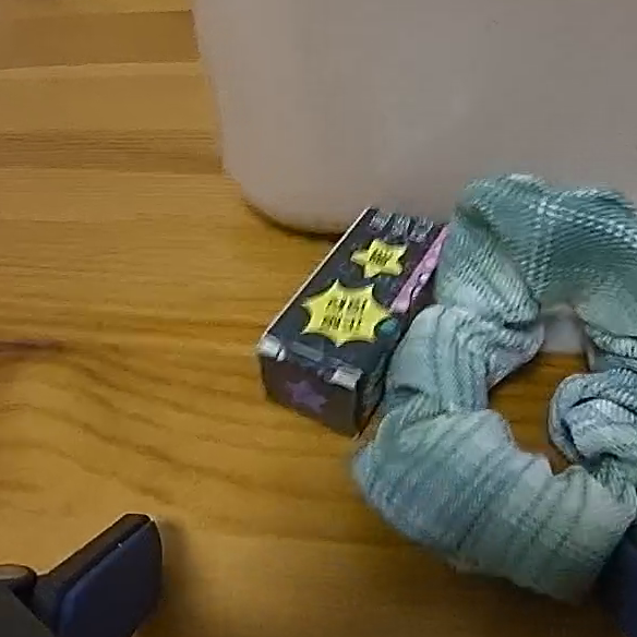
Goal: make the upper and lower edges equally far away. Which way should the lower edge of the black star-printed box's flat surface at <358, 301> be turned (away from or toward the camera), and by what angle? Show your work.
Normal (right, down, forward): (-0.09, -0.70, -0.71)
Result: turn it away from the camera by 45°
